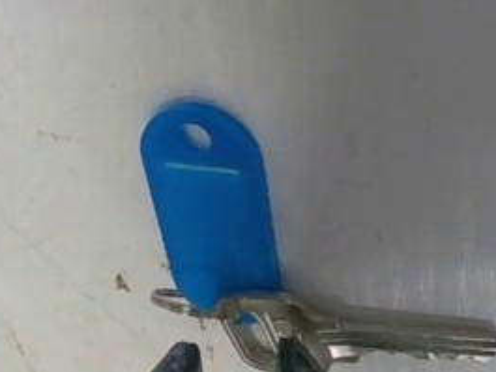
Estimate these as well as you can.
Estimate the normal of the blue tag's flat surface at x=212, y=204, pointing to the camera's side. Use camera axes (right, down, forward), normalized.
x=-0.40, y=0.55, z=-0.73
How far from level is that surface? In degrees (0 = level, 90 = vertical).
2°
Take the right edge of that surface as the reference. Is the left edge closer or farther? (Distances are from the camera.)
farther
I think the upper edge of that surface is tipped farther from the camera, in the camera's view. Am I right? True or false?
false
